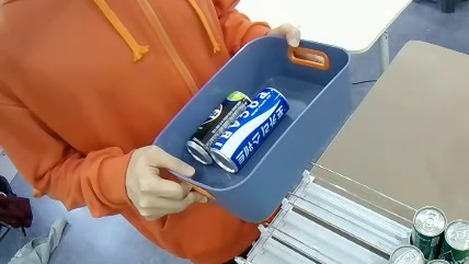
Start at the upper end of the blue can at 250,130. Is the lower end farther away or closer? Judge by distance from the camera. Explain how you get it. Ends: lower 220,166; upper 281,94
Axis, upper to lower (right, down, forward): (-0.60, 0.70, -0.38)
Result: Closer
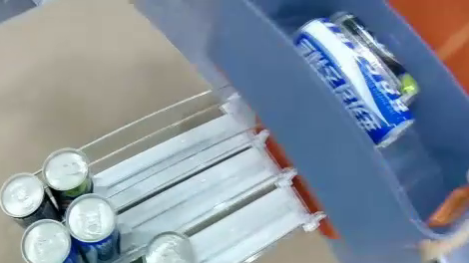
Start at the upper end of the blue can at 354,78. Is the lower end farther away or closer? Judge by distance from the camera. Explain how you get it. Ends: lower 399,135; upper 304,25
Axis, upper to lower (right, down, forward): (0.56, 0.75, -0.33)
Result: Closer
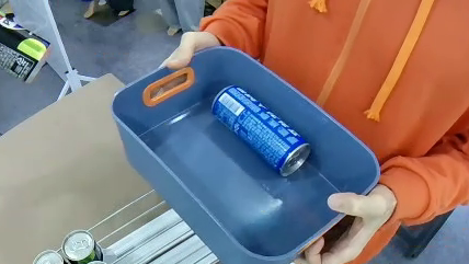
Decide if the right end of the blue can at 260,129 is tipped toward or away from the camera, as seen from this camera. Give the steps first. Ends: right 303,164; left 216,95
Axis, left to right (right, down, forward): (0.68, 0.56, -0.48)
Result: Toward
